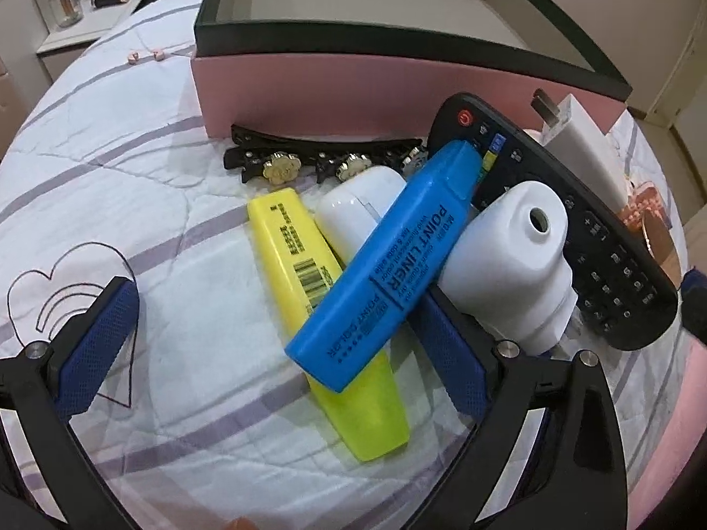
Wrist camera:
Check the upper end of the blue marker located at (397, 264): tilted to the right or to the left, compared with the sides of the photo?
To the right.

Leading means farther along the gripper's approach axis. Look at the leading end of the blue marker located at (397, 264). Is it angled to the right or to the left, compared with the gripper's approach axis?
To the right.

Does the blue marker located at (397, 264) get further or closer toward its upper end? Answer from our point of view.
Further.

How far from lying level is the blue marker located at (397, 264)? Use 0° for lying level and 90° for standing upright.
5 degrees.

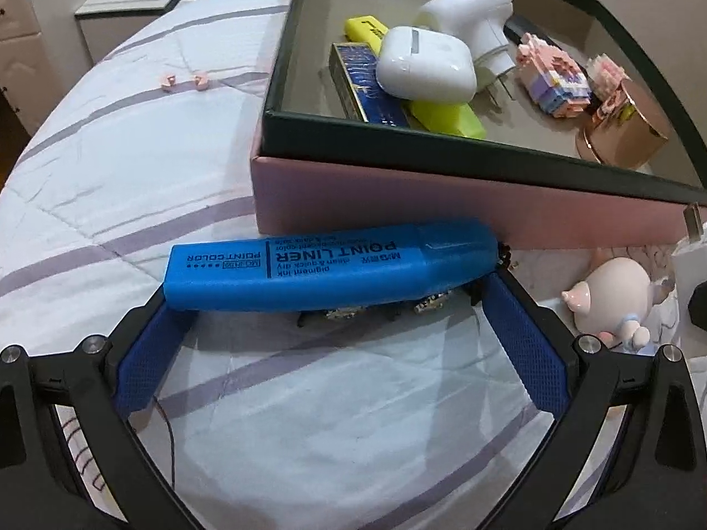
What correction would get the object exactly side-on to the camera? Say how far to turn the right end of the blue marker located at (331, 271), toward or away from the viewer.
Turn it 7 degrees toward the viewer.

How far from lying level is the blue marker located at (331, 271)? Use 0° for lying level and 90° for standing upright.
6 degrees.

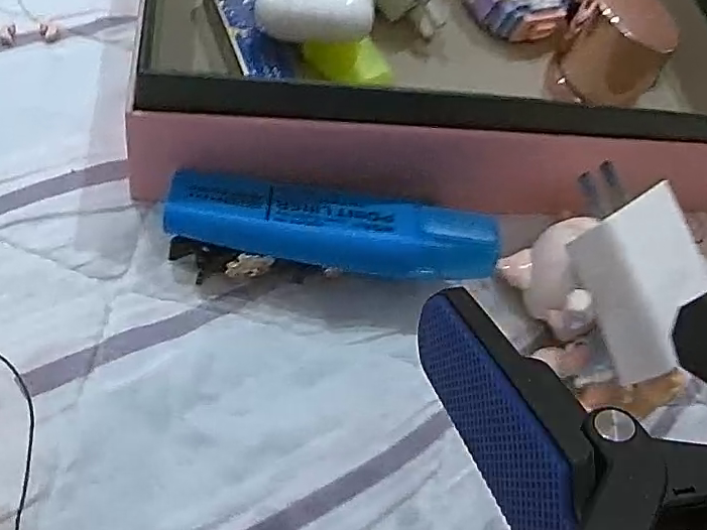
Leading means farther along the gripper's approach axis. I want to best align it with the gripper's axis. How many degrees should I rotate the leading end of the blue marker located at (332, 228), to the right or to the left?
Turn it 75 degrees to the right.

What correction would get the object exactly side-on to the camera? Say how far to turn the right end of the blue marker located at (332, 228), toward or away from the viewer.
Turn it 6 degrees toward the viewer.

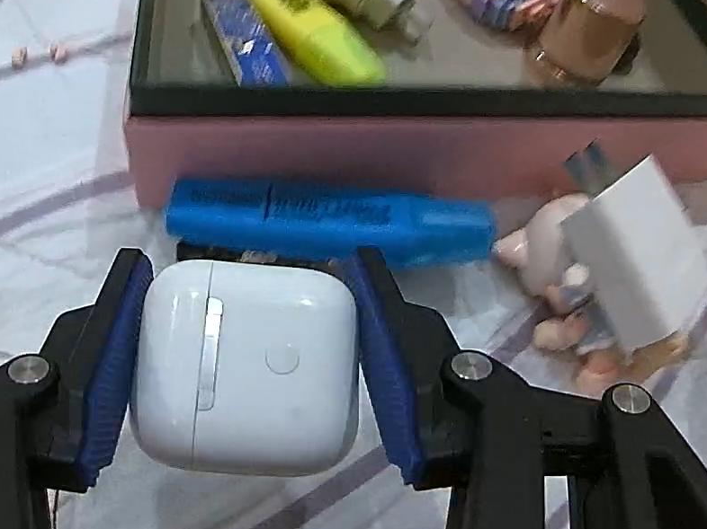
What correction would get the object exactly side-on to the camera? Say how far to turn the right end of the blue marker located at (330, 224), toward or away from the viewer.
Turn it 5 degrees toward the viewer.

